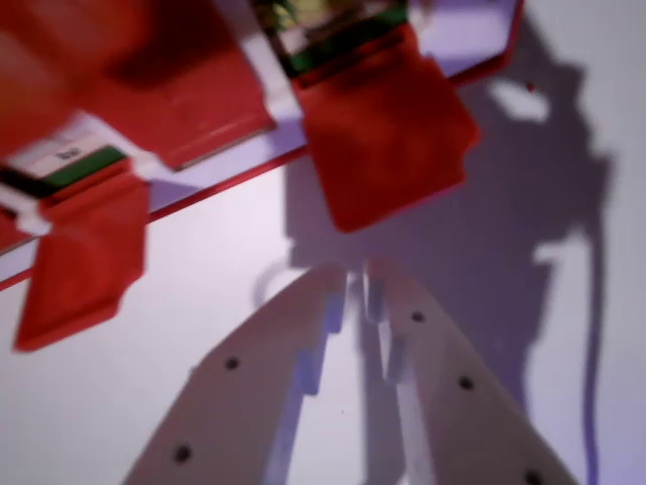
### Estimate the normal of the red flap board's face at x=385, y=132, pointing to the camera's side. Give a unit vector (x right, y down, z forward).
(-0.32, -0.39, -0.86)

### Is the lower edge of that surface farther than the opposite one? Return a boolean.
false

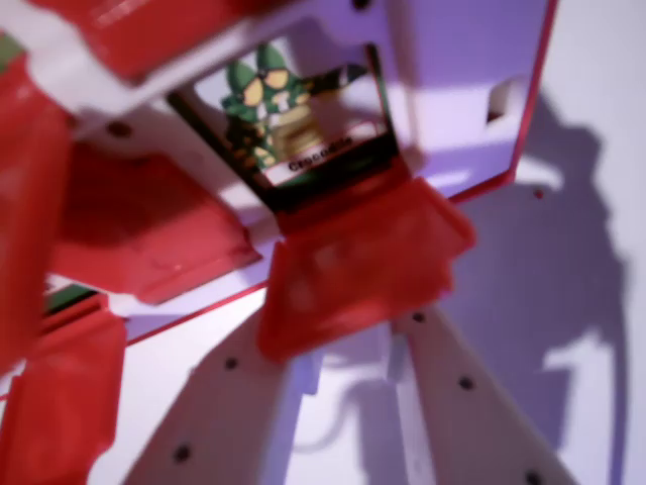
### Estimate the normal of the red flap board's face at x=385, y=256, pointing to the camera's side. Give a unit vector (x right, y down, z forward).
(-0.27, -0.67, -0.69)

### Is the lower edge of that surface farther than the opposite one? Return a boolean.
false

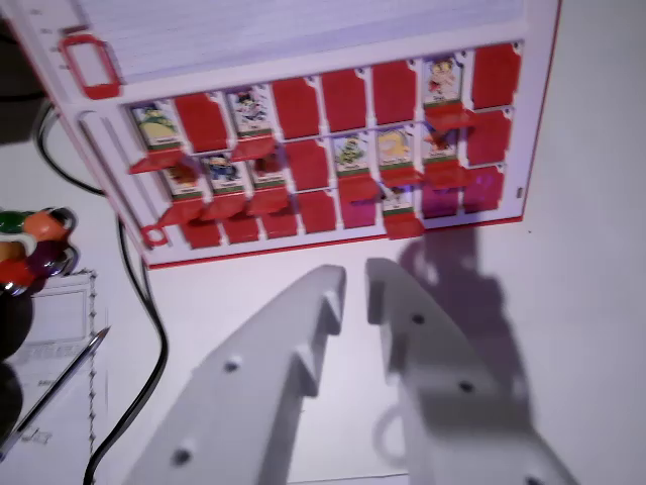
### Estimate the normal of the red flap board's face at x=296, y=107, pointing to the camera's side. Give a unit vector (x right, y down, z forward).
(0.03, 0.60, -0.80)

